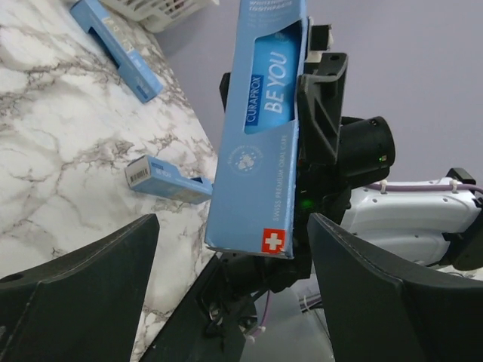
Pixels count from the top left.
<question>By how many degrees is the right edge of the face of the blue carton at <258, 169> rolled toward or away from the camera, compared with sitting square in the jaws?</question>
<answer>12 degrees toward</answer>
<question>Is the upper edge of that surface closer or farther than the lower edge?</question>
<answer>farther</answer>
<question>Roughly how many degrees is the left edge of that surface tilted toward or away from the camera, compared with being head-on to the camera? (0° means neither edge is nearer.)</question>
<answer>10 degrees away</answer>
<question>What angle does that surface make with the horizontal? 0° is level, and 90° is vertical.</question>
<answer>77 degrees</answer>
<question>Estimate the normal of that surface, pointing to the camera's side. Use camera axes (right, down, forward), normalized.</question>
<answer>[-0.22, -0.34, -0.91]</answer>
